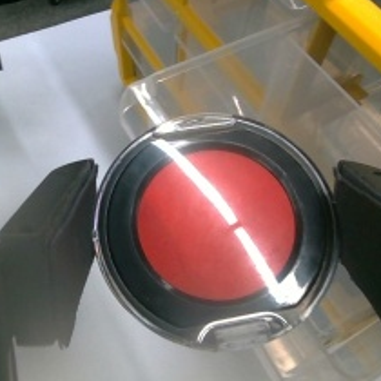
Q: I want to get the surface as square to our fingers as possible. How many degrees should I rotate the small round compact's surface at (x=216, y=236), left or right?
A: turn it right by 2 deg
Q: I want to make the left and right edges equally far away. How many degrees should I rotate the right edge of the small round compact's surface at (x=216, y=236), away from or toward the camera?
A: turn it toward the camera by 4 deg
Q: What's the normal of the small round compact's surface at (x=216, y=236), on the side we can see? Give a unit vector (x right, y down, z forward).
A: [0.01, -0.17, -0.99]
